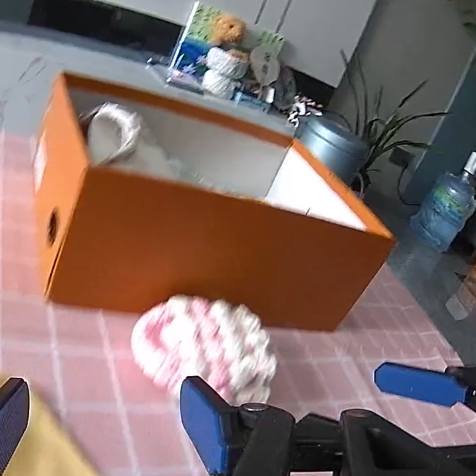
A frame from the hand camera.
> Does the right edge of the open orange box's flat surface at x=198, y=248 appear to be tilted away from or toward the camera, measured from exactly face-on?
away
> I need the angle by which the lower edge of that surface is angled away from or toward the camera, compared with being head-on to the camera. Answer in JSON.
{"direction": "away", "degrees": 40}
